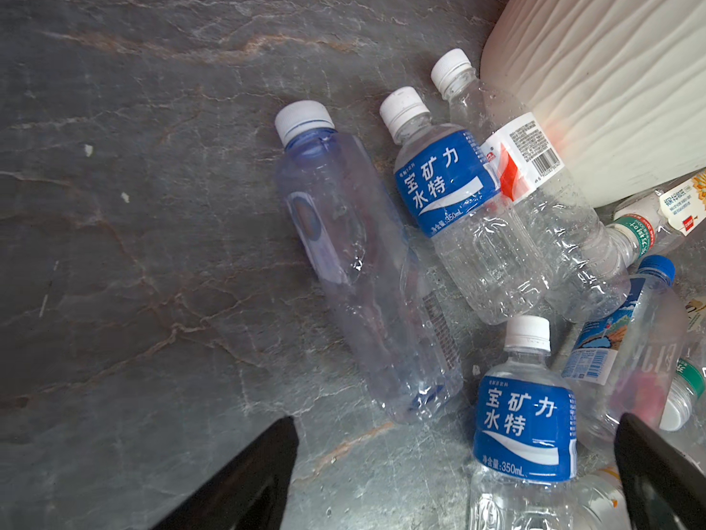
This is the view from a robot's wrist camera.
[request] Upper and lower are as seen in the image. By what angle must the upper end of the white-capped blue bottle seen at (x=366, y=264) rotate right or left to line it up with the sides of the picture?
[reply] turn it right by 23°
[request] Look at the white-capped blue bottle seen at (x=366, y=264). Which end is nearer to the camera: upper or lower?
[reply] lower
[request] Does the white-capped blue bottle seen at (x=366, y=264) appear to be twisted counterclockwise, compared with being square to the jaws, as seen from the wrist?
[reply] yes
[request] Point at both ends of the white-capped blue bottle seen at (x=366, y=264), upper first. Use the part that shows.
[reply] (x=297, y=101) and (x=431, y=415)
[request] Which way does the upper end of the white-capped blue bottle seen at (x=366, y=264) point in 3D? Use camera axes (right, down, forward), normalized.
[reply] (-0.40, -0.90, 0.17)
